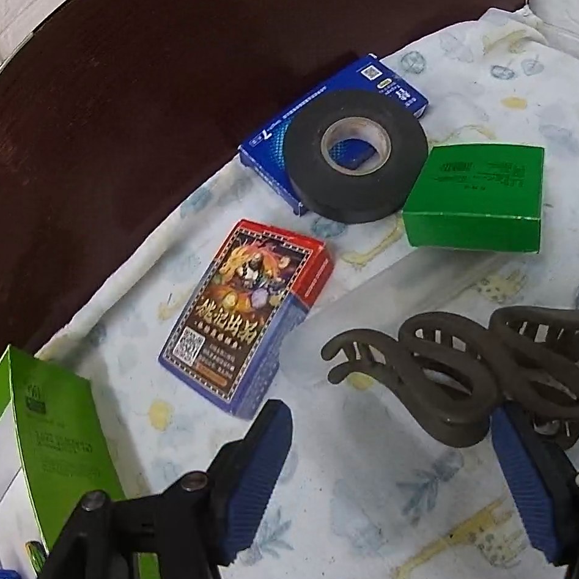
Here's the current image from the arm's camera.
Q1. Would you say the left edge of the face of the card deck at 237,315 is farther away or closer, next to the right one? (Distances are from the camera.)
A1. farther away

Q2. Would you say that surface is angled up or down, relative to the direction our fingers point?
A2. up

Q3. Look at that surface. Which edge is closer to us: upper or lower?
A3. lower

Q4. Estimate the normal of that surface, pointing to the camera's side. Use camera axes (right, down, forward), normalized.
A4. x=-0.39, y=-0.45, z=-0.80

